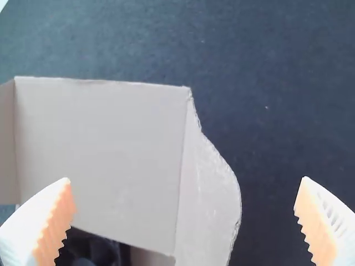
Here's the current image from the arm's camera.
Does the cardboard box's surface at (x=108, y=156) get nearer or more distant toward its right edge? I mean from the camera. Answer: nearer
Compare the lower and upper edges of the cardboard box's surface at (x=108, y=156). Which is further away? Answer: the lower edge
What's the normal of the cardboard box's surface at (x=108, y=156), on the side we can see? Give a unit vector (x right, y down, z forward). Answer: [-0.30, 0.16, -0.94]
